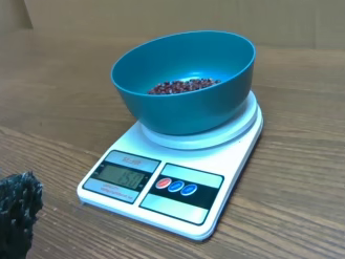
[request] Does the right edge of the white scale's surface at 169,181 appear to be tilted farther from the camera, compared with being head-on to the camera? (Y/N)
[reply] N
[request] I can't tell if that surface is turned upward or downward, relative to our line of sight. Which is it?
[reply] Up
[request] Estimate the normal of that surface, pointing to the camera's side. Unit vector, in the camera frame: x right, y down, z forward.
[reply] [-0.23, -0.74, -0.63]
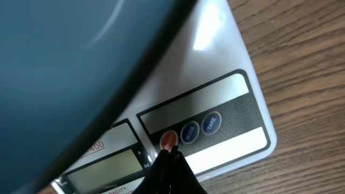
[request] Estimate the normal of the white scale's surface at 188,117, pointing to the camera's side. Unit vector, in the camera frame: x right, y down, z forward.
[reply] [-0.03, 0.23, -0.97]
